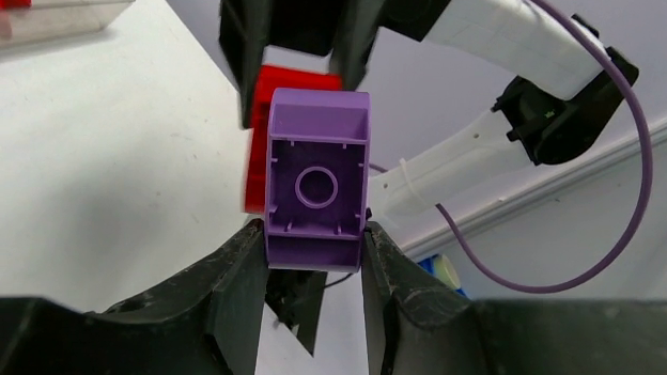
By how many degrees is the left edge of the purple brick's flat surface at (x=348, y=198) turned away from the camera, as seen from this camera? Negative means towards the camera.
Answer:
0
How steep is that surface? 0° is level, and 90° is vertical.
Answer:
76°
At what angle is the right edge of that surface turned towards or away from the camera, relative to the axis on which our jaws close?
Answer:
2° towards
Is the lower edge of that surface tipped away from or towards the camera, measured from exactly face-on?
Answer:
away
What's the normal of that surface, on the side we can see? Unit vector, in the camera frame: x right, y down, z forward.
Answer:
x=-0.03, y=0.17, z=-0.99
